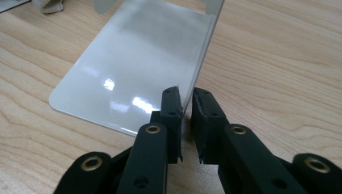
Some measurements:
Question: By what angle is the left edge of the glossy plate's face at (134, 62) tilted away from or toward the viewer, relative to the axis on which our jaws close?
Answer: 4° toward

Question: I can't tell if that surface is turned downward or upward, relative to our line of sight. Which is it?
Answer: up

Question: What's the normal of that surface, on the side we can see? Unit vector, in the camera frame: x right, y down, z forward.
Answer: (0.08, -0.51, -0.86)

